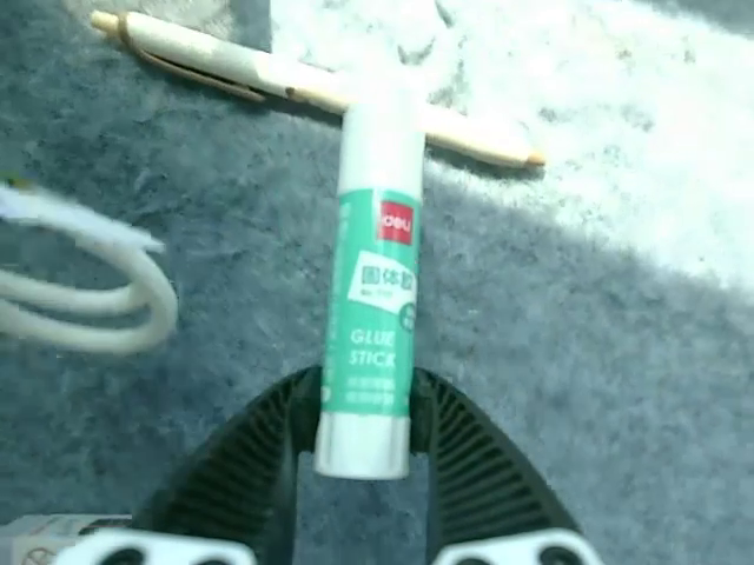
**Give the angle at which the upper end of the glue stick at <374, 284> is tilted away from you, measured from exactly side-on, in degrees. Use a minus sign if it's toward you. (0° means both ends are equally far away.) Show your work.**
Ends: upper <392, 91>; lower <356, 478>
Axis, lower to upper (right, down, forward): (0.09, -0.98, 0.17)
Result: 11

